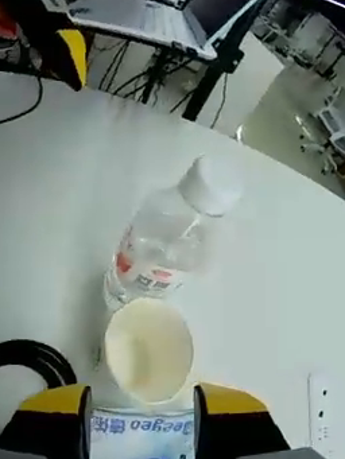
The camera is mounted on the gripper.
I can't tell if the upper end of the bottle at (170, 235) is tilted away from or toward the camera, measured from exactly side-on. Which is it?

Toward.

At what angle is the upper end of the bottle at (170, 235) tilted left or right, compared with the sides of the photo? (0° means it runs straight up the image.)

40 degrees right.

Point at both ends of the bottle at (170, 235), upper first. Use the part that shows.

(231, 162) and (109, 308)

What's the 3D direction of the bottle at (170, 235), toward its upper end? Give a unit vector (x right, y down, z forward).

x=0.51, y=-0.63, z=-0.59

